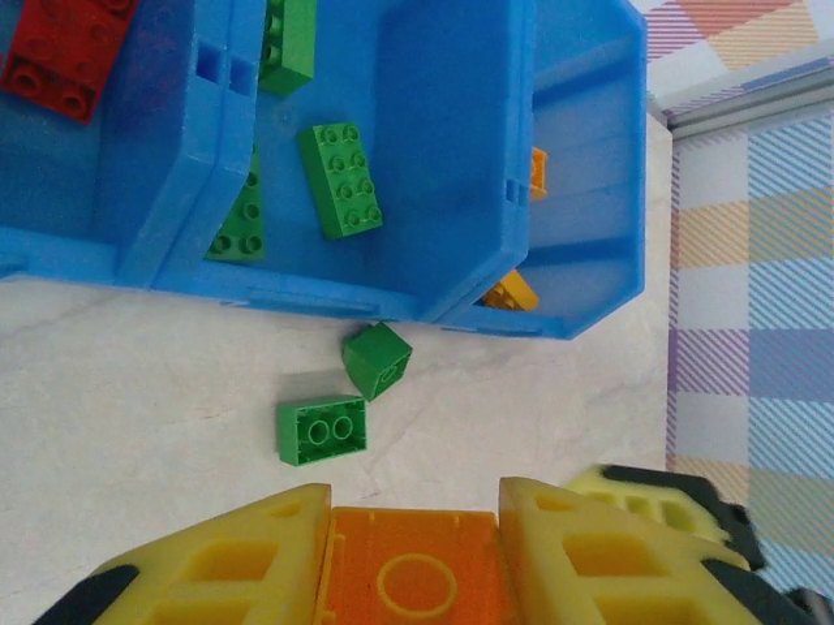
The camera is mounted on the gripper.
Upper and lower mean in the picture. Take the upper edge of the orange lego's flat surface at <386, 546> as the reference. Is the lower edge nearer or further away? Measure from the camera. nearer
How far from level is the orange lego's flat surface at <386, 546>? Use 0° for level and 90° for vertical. 52°
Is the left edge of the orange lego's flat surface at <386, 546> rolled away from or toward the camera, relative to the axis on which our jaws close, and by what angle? 4° toward the camera
